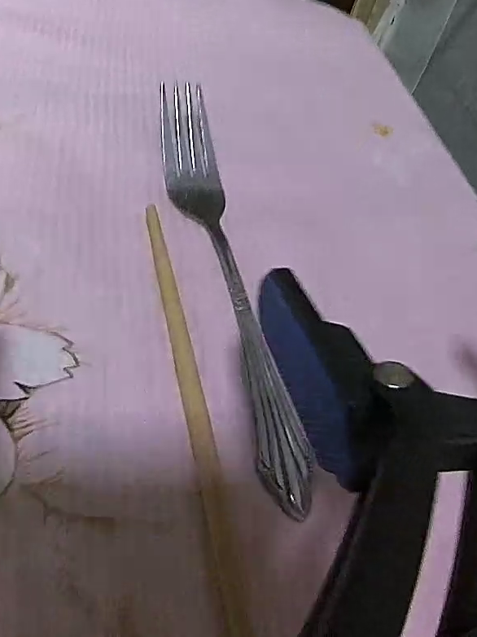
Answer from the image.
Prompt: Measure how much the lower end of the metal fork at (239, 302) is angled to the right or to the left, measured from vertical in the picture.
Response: Right by 18°

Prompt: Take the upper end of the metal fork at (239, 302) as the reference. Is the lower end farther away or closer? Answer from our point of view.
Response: Closer

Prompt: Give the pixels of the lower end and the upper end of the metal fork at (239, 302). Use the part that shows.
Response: (303, 519) and (163, 84)

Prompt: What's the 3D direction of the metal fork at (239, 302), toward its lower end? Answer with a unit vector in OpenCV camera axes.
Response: (0.29, 0.89, -0.36)

